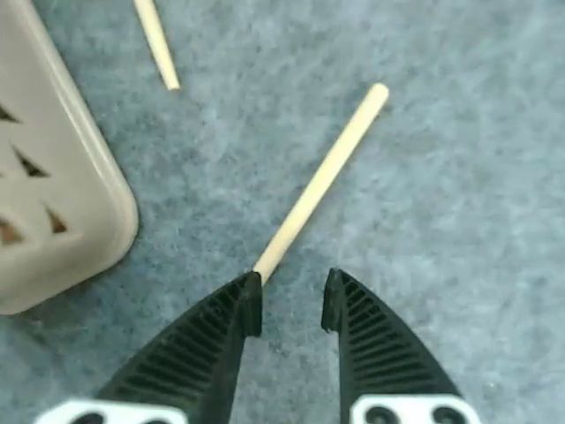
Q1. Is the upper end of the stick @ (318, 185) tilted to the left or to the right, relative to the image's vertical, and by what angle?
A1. 33 degrees to the right

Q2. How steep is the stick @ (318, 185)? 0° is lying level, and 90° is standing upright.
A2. 3 degrees

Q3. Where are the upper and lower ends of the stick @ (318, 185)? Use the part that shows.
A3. (384, 85) and (256, 280)

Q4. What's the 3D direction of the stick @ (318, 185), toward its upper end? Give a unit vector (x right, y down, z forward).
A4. [0.53, -0.82, -0.21]

